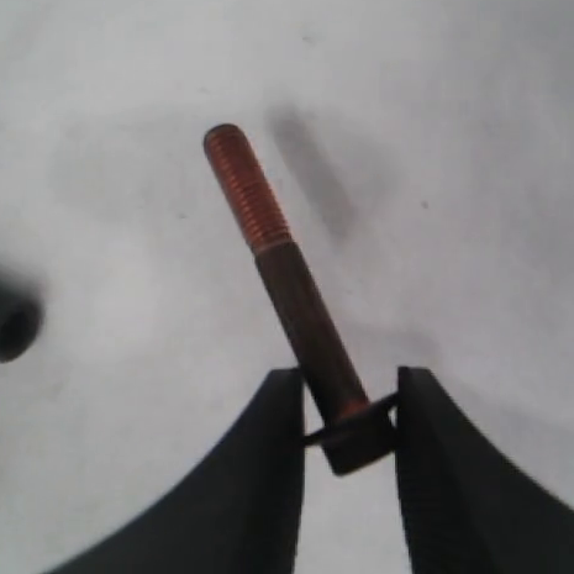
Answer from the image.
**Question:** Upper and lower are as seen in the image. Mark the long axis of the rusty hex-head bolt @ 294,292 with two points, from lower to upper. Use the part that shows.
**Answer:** 371,462 and 218,126

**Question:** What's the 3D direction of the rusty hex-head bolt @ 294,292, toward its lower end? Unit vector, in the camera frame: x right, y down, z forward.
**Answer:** x=0.40, y=0.88, z=-0.25

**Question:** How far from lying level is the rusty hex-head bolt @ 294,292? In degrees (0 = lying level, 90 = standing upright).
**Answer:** 15°.

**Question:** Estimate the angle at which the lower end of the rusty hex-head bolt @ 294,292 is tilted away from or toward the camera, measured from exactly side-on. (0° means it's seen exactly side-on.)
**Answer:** 15° toward.

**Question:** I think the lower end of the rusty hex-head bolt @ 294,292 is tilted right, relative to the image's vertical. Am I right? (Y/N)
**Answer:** Y

